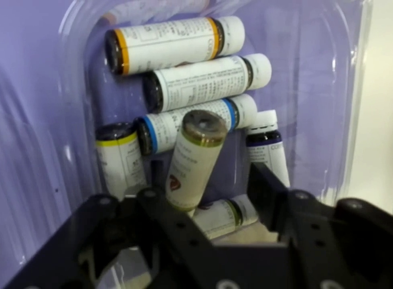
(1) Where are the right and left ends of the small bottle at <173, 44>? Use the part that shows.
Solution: <244, 33> and <105, 55>
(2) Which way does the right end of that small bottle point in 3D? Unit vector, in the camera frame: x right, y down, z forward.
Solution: (0.87, -0.24, 0.42)
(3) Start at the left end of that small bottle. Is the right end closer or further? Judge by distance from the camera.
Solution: further
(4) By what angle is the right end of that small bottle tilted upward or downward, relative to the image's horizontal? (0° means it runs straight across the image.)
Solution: upward by 9°
